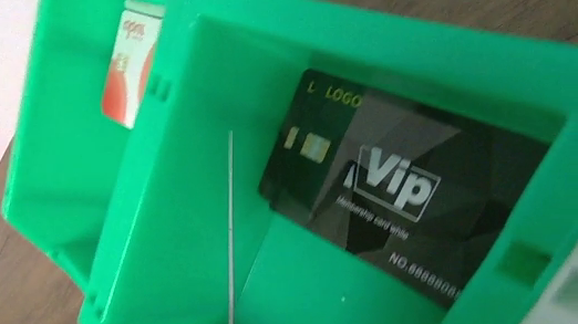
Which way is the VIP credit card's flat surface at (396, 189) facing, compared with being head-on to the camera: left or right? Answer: Left
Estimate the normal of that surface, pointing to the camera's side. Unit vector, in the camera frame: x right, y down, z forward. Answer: [-0.60, -0.11, -0.79]
